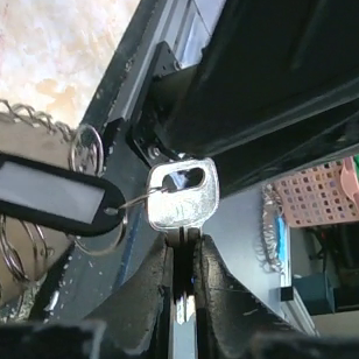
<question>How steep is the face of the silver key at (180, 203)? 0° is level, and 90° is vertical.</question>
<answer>64 degrees</answer>
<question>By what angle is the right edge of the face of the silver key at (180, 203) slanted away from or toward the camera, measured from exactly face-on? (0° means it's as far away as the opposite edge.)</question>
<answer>4 degrees away</answer>
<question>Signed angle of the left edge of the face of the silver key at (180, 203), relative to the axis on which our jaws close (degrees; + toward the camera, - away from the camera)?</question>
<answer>6</answer>
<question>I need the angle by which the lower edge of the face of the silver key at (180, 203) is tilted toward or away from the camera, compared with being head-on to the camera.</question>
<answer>8 degrees away</answer>
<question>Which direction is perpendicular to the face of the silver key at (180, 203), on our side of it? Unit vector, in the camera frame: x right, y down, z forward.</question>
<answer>x=0.07, y=0.09, z=-0.99</answer>
